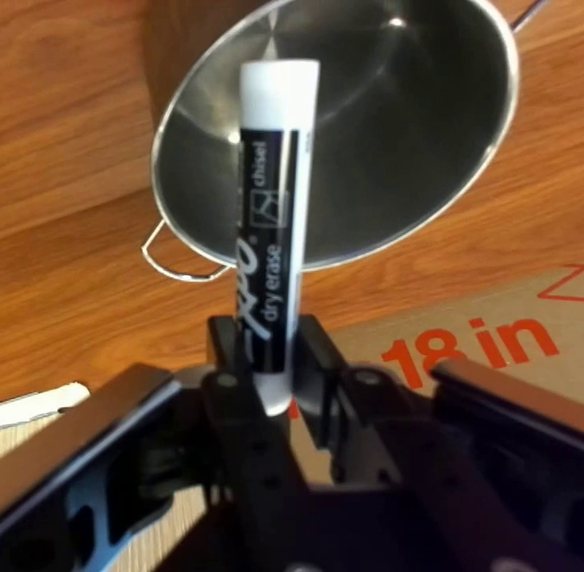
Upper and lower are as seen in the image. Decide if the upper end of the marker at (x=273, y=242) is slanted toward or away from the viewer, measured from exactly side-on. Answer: toward
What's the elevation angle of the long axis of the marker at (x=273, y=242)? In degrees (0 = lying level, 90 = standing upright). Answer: 26 degrees
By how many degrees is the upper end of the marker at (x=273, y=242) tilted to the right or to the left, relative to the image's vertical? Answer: 2 degrees right
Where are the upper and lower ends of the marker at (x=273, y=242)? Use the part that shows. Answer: (x=280, y=59) and (x=265, y=416)
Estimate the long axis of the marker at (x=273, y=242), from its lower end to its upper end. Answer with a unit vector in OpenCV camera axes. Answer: [0.05, -0.91, -0.41]
